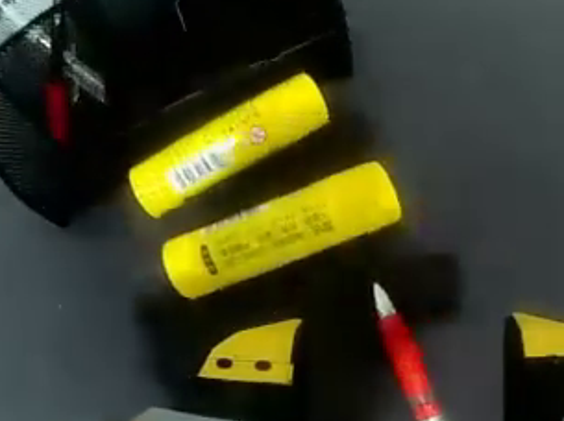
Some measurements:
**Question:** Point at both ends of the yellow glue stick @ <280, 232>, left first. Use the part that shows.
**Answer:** <168, 277> and <392, 185>

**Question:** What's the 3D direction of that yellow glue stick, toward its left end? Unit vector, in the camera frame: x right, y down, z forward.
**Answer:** [-0.92, 0.38, 0.09]

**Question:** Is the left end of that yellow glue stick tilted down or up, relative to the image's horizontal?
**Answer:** down

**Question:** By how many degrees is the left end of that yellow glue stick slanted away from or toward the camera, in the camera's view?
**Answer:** 8 deg away

